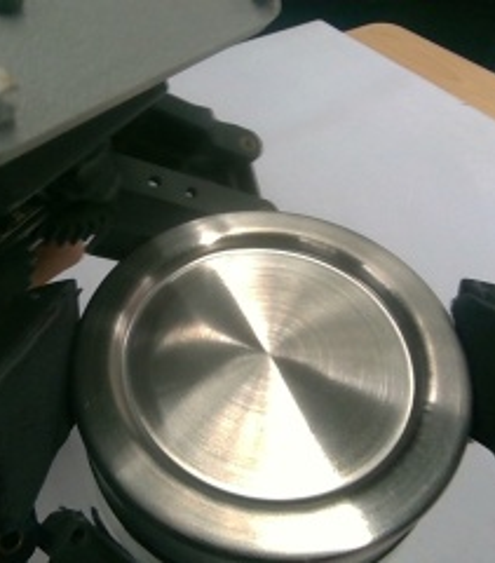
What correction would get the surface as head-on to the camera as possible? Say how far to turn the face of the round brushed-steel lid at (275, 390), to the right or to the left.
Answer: turn it 8 degrees left
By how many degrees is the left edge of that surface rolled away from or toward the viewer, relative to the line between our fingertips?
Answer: 1 degree toward
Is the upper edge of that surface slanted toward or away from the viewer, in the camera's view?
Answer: away
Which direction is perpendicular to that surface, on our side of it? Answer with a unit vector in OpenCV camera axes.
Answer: (0.08, -0.55, -0.83)
